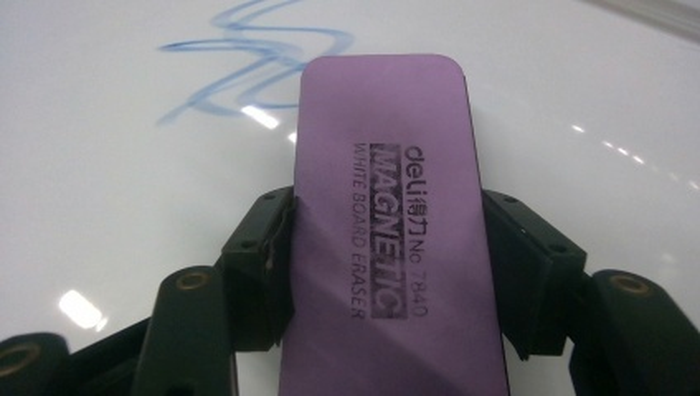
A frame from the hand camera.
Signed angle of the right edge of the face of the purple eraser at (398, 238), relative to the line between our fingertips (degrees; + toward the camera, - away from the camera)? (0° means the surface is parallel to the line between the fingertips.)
4
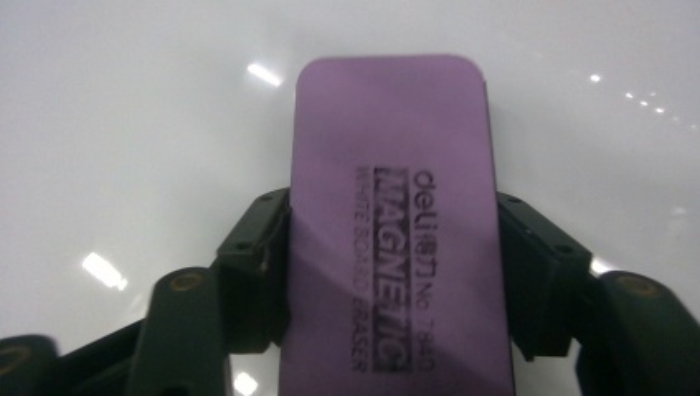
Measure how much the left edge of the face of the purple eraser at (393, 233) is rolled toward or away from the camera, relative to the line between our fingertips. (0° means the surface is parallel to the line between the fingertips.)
4 deg away
